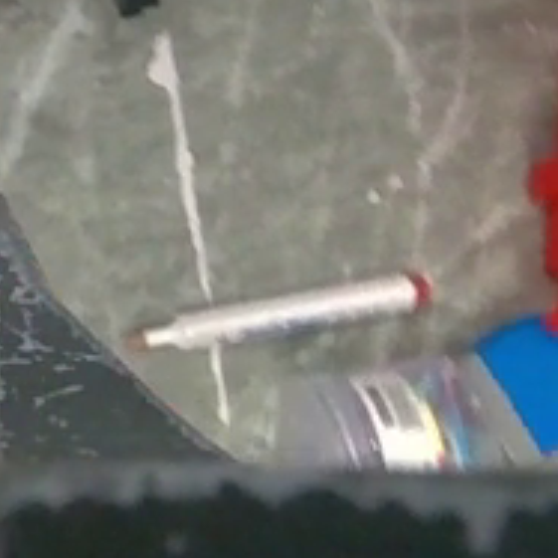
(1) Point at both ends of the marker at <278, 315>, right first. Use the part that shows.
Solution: <431, 288> and <129, 342>
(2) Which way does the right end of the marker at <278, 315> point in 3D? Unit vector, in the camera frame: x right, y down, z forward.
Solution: (0.94, -0.18, 0.29)
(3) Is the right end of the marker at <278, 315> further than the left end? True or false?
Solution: true
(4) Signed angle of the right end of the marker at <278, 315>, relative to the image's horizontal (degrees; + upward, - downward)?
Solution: 10
